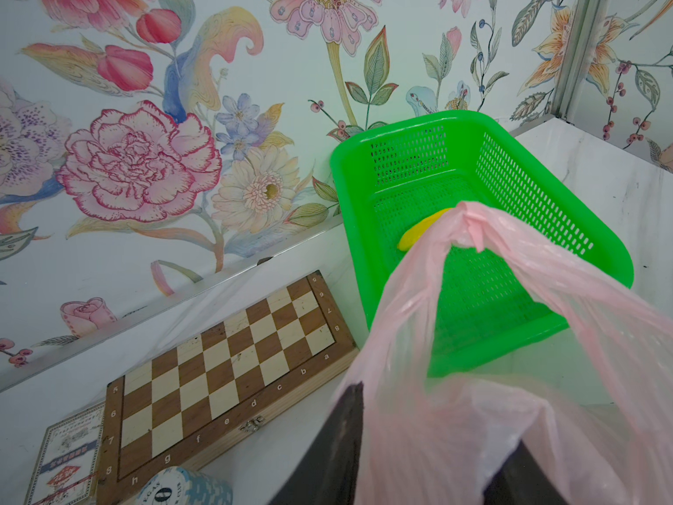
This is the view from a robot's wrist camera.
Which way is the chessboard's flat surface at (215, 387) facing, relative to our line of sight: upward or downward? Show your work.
Normal (right, down, forward): x=-0.26, y=-0.64, z=-0.72
Result: Up.
